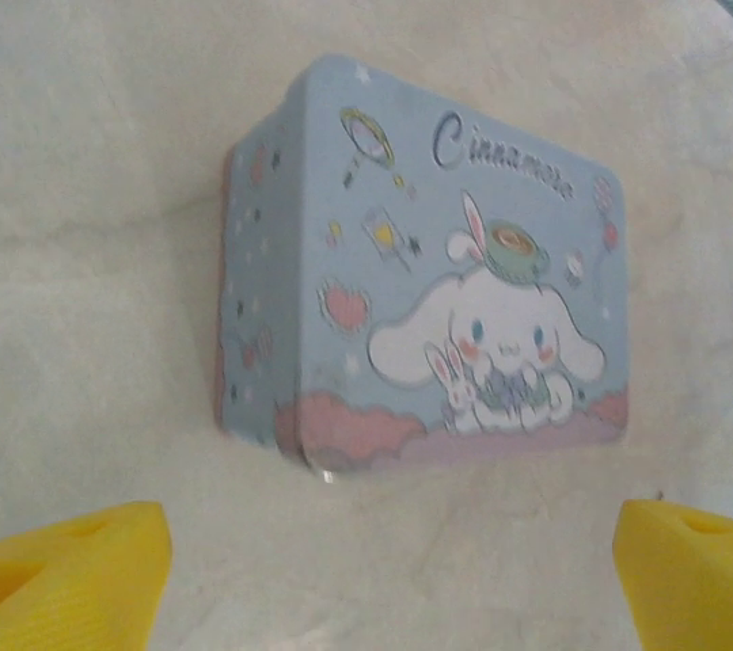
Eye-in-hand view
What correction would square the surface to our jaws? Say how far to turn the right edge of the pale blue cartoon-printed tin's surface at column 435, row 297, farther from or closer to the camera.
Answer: Turn it 36° closer to the camera
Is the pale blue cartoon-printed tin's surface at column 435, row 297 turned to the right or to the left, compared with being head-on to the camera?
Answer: To the right
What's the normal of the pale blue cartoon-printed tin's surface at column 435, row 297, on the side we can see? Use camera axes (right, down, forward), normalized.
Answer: [0.56, -0.06, -0.83]
